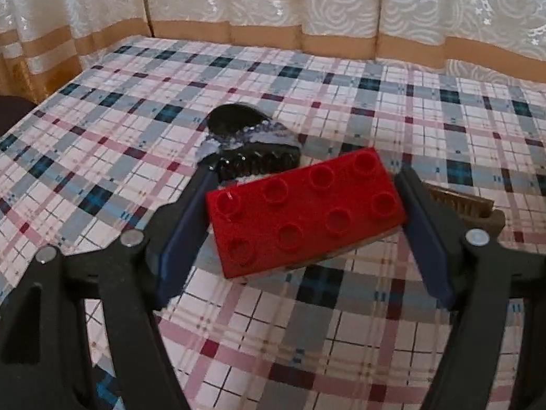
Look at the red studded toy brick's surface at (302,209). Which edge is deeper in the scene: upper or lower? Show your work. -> Normal (right, down, forward): [-0.06, -0.34, -0.94]
Result: Upper
